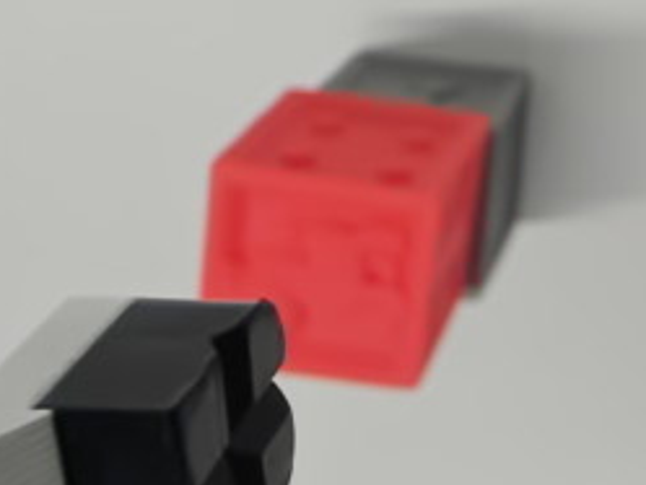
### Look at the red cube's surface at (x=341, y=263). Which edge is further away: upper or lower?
lower

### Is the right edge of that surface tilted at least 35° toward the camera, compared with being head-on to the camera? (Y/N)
N

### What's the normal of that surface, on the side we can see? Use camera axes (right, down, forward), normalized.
[-0.29, 0.41, -0.86]

